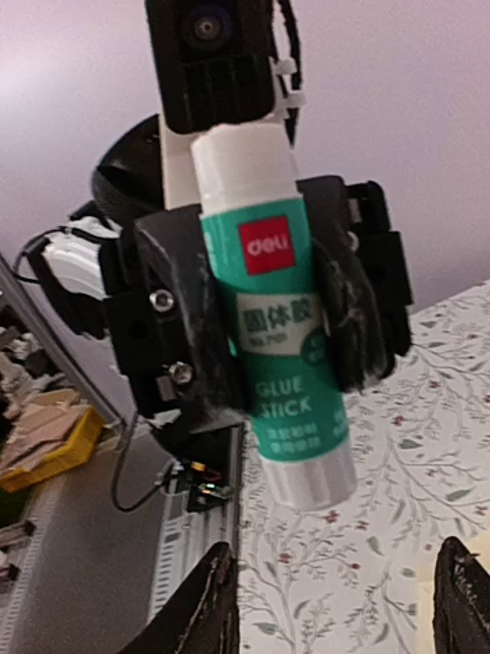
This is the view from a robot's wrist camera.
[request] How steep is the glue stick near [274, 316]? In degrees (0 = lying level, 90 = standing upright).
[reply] 67°
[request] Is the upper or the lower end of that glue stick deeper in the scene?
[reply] lower
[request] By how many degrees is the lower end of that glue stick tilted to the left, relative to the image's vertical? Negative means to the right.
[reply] -13
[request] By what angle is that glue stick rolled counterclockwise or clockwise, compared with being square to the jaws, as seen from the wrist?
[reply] 11° CCW
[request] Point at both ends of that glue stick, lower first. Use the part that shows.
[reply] [322, 508] and [232, 123]
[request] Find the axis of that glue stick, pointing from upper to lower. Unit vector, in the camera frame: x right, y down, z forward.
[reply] [0.24, 0.96, 0.17]
